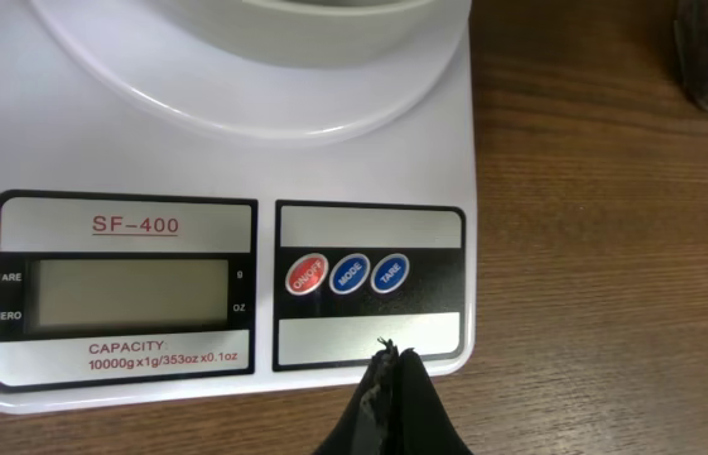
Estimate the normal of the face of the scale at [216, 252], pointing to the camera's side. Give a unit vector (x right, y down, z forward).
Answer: (0.18, -0.04, -0.98)
